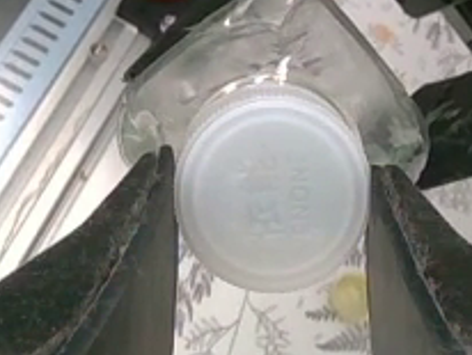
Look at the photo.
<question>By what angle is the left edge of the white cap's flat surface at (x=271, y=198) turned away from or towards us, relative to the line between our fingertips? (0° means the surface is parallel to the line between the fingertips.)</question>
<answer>4 degrees towards</answer>
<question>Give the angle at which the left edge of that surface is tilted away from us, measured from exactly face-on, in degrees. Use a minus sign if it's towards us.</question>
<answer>-3</answer>
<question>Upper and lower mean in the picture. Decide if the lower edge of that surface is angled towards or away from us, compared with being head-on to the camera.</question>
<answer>Away</answer>
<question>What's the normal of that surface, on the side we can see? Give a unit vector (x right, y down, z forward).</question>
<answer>[0.01, 0.17, -0.99]</answer>
